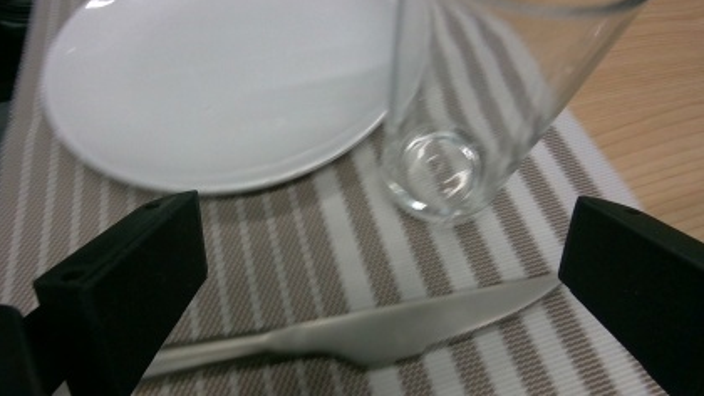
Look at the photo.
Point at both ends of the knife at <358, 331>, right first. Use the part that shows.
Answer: <565, 297> and <145, 365>
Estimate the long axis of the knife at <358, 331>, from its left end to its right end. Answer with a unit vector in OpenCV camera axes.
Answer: x=0.99, y=-0.13, z=0.10
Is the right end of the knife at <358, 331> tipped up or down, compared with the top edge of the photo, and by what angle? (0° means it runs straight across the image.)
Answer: 9 degrees up.
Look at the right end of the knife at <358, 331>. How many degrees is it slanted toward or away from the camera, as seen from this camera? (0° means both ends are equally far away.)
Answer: 5 degrees away.
